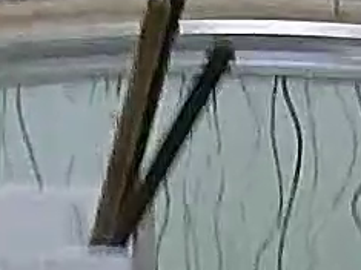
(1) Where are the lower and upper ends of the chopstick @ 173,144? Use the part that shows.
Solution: 117,247 and 229,42
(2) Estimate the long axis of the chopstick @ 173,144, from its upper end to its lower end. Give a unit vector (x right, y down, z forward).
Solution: (-0.42, 0.80, 0.44)
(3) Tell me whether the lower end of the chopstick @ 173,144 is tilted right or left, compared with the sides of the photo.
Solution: Left.
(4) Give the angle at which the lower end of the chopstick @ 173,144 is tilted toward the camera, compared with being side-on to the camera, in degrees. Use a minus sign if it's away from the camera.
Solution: -27
